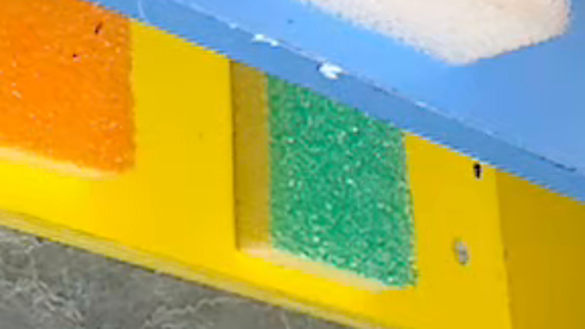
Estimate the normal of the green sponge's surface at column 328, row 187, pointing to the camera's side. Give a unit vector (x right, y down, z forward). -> [0.74, -0.20, -0.64]
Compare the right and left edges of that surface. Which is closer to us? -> left
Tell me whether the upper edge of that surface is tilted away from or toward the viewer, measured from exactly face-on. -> away
